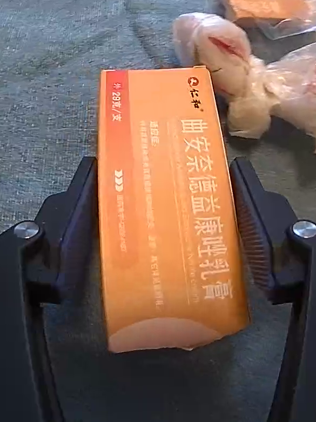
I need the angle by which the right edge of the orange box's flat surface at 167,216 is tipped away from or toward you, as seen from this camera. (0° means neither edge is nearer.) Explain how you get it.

Normal (right, down, forward): (0.04, -0.26, -0.97)
Result: 4° away

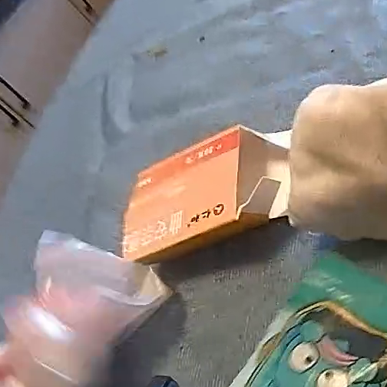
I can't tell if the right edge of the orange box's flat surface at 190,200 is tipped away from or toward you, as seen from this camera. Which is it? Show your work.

Normal (right, down, forward): (-0.63, -0.47, -0.61)
Result: toward

